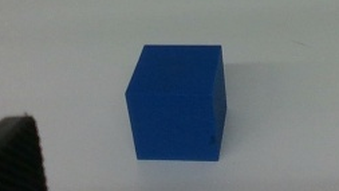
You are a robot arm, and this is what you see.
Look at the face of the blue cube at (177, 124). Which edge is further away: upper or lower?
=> lower
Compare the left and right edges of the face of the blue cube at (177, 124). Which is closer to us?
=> right
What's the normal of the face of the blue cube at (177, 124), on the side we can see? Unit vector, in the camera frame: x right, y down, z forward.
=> [-0.18, 0.63, -0.75]
